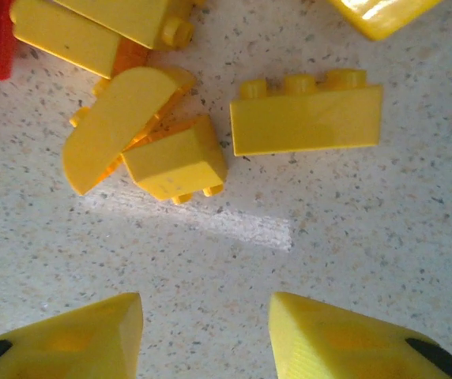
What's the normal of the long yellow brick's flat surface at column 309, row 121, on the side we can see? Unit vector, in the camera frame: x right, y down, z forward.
(-0.11, 0.33, -0.94)

